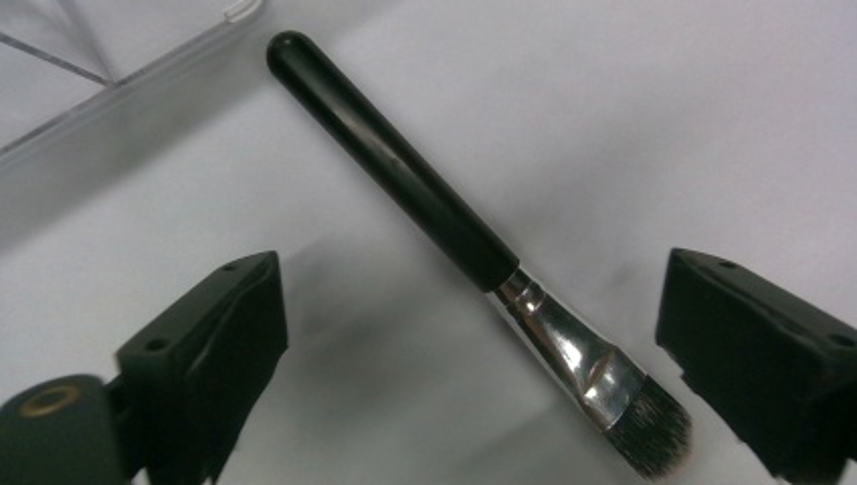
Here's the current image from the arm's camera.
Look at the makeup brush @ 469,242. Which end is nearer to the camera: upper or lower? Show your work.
Ends: upper 274,38; lower 679,464
Axis, lower to upper (right, down, forward): [-0.69, -0.72, -0.11]
Result: The upper end
